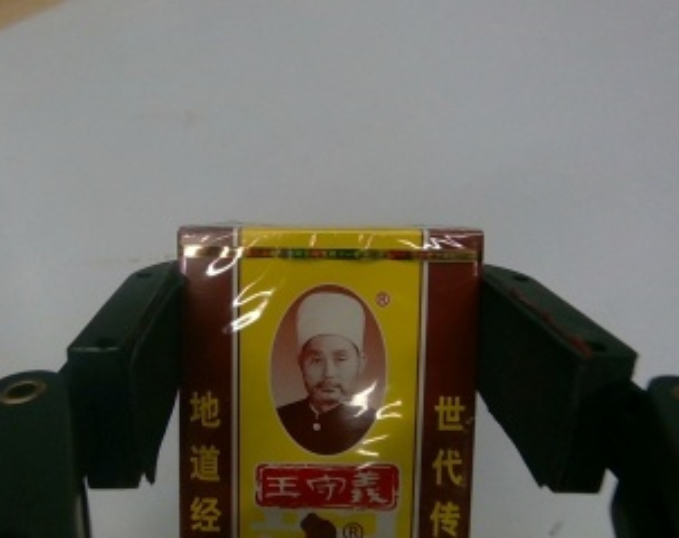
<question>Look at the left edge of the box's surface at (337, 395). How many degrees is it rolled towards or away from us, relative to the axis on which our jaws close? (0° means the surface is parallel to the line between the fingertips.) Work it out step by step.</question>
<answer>Normal (right, down, forward): x=0.14, y=0.00, z=-0.99
Line between the fingertips: x=0.99, y=0.00, z=0.12
Result: 1 deg towards us</answer>
